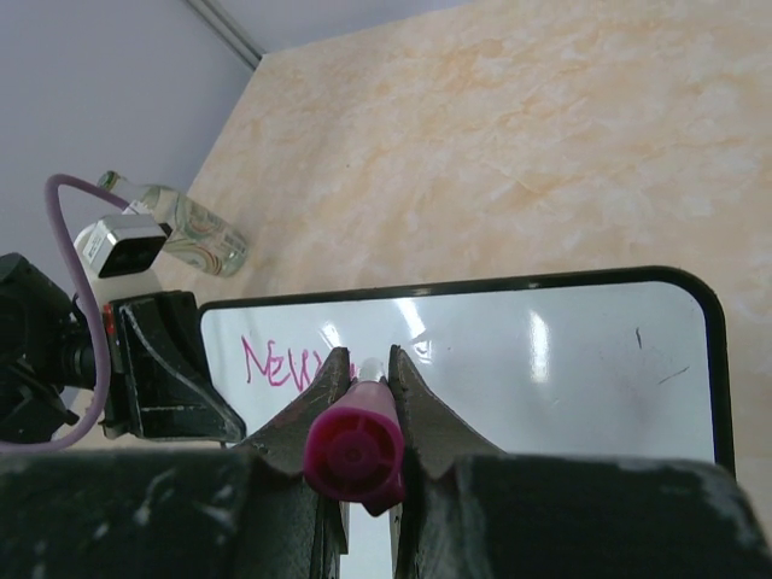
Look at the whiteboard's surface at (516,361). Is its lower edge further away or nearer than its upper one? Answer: further away
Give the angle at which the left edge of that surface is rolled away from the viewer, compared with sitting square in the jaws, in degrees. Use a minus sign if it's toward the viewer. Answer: 34
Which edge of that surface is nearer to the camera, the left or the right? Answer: the right edge
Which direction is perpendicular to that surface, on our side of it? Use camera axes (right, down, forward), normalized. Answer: x=-0.55, y=0.22, z=-0.81
